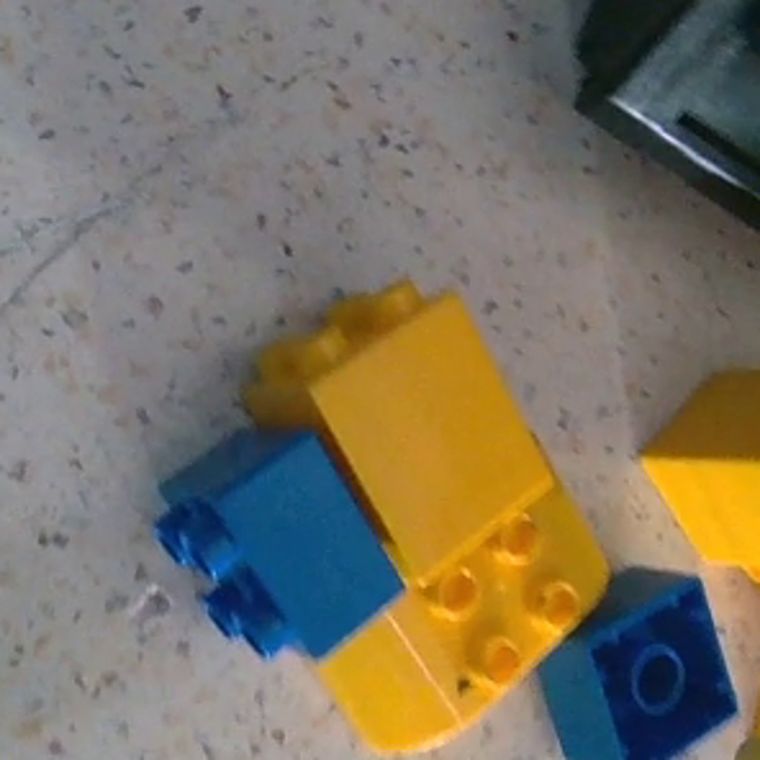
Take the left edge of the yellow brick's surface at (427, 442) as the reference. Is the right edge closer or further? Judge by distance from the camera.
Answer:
Further
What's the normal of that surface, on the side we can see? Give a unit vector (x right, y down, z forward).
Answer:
(0.44, -0.03, -0.90)
